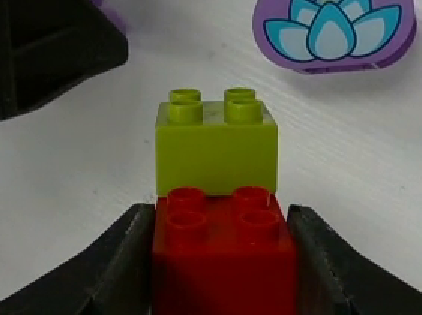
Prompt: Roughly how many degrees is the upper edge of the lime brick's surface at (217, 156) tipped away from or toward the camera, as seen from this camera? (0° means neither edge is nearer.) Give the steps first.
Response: Normal (right, down, forward): (0.04, 0.27, -0.96)
Result: 15 degrees toward.

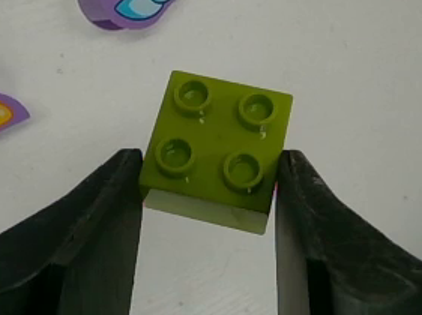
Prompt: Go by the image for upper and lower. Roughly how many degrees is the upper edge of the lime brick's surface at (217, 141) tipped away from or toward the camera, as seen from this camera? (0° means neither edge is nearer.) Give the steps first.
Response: Normal (right, down, forward): (0.00, -0.34, -0.94)
Result: 22 degrees away.

